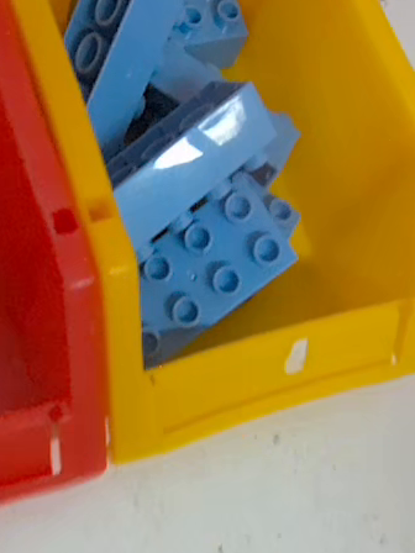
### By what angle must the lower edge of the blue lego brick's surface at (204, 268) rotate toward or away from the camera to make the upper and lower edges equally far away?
turn it 3 degrees away from the camera

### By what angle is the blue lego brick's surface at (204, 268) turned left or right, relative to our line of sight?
7 degrees right

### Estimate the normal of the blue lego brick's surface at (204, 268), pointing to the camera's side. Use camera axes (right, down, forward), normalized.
x=0.13, y=-0.04, z=-0.99

